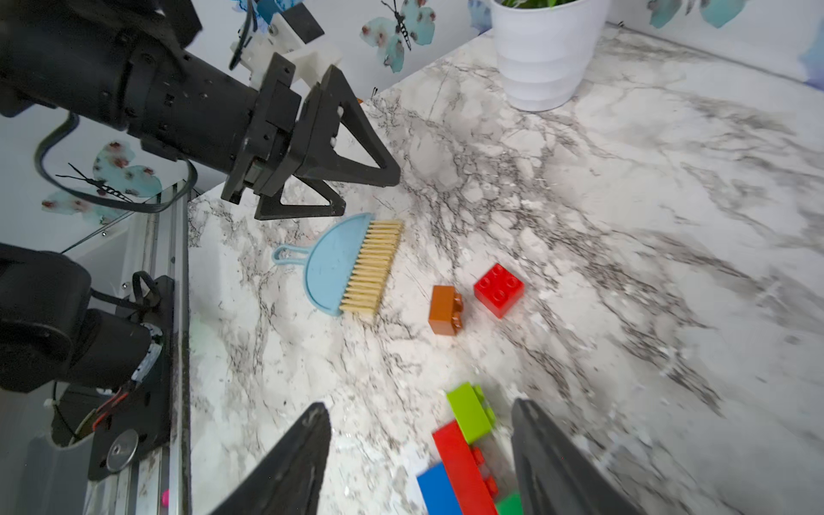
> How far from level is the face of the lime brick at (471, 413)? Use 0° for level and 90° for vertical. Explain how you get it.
Normal (right, down, forward): x=-0.19, y=-0.55, z=-0.81
Up: x=-0.24, y=-0.53, z=-0.81
Result: 3 degrees
